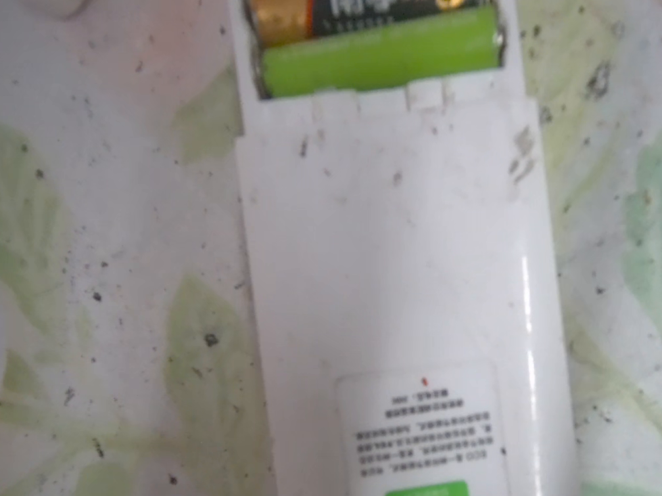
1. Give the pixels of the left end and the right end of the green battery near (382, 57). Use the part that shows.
(261, 76) and (501, 38)
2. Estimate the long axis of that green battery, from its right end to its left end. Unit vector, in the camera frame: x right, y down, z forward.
[-0.96, 0.17, 0.23]
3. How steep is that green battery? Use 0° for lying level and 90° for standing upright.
9°
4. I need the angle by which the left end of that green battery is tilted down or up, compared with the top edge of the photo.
down by 9°
